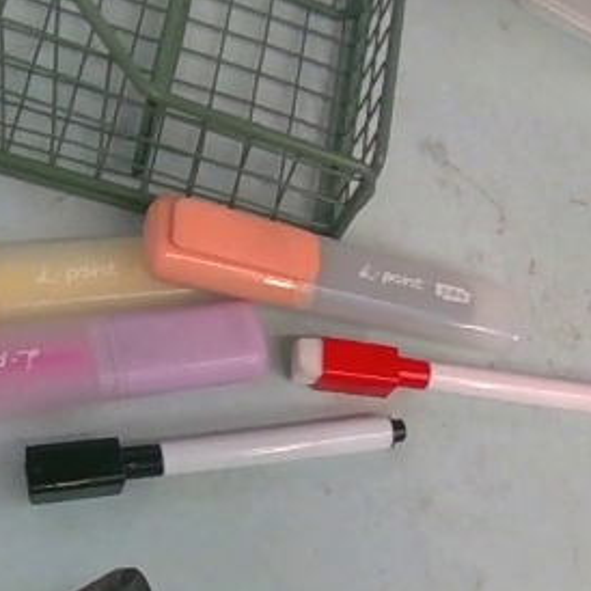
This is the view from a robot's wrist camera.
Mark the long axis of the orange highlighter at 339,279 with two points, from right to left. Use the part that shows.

525,324 and 143,233

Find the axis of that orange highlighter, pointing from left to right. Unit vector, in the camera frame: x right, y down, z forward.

(0.90, 0.19, 0.40)

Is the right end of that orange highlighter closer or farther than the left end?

farther

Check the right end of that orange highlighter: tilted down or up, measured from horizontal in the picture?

down

